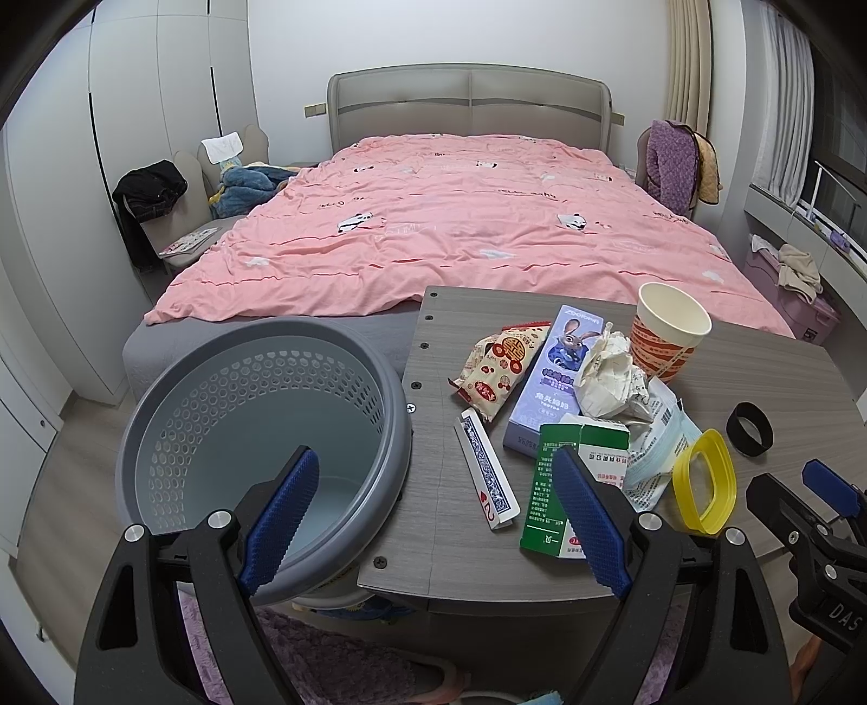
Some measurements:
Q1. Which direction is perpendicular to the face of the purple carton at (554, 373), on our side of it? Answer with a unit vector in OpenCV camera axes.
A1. [-0.04, -0.73, -0.68]

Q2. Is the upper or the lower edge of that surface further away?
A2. The upper edge

